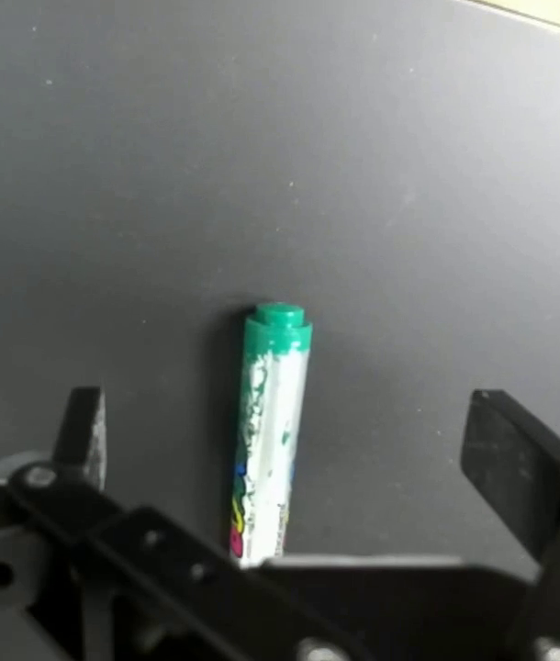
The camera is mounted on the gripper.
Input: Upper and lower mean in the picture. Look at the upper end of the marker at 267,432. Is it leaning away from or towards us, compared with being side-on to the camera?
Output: Towards us
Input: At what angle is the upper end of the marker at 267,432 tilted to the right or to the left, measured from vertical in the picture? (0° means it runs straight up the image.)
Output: To the right by 6 degrees
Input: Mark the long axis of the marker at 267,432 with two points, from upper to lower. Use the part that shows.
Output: 281,303 and 251,568
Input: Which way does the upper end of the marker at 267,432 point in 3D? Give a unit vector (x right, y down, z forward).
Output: (0.11, -0.97, -0.24)
